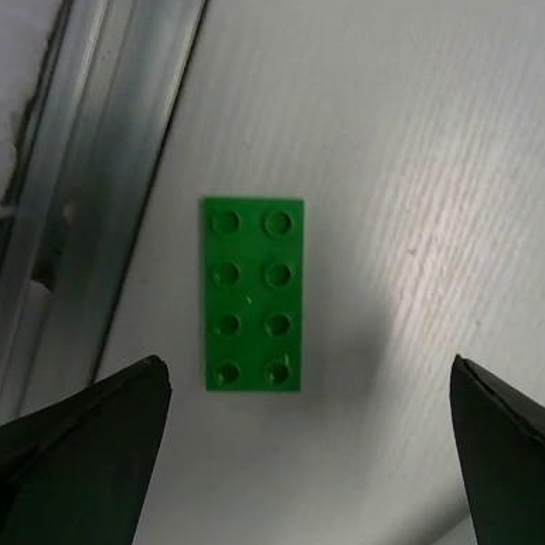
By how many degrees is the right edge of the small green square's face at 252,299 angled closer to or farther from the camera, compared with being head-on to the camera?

3 degrees closer to the camera

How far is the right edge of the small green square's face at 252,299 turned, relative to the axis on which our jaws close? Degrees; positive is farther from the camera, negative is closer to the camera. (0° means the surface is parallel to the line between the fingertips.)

6

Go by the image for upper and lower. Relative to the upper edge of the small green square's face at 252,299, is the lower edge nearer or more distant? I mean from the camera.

more distant

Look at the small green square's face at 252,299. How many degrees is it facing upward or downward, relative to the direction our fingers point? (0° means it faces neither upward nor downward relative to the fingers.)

40 degrees upward

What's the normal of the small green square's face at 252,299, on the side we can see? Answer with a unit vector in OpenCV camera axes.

x=-0.01, y=0.13, z=-0.99

